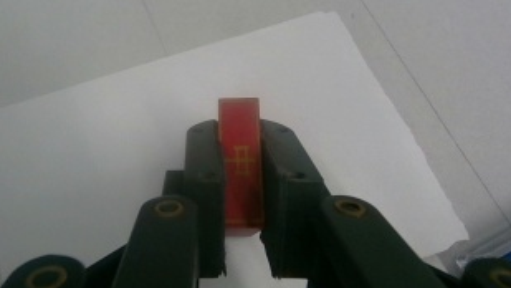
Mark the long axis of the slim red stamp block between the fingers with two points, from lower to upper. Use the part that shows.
column 246, row 227 and column 238, row 97
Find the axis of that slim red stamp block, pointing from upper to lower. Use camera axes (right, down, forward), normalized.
(0.07, 0.93, -0.36)
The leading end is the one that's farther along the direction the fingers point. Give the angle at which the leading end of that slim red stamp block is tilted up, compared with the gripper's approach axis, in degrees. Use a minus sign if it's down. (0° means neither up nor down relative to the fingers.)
49
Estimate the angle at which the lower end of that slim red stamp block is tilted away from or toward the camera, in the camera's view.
toward by 19°
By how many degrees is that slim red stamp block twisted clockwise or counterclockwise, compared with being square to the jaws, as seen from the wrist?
counterclockwise by 1°
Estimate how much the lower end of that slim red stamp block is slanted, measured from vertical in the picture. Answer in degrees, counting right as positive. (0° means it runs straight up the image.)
3
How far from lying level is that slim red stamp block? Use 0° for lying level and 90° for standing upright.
4°
